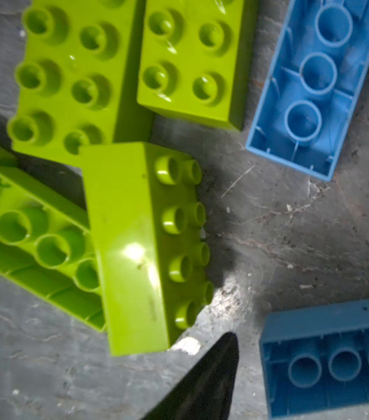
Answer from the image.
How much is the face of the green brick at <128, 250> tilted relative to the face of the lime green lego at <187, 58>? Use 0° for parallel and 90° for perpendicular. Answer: 2°
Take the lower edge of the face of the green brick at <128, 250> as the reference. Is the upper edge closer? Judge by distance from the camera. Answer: yes
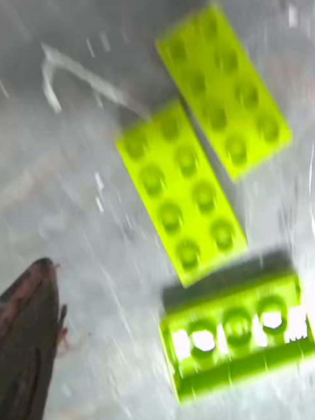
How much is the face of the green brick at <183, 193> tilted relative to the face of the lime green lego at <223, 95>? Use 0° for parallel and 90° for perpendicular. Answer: 1°
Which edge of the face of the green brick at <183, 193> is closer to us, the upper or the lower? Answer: upper
